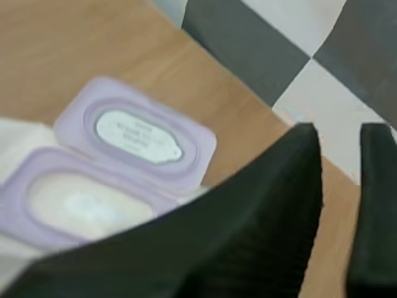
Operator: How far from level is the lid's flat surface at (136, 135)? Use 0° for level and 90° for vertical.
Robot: 5°
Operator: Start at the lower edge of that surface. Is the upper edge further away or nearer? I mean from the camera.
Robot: further away
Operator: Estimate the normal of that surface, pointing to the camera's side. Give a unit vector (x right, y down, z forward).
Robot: x=0.20, y=-0.22, z=-0.96
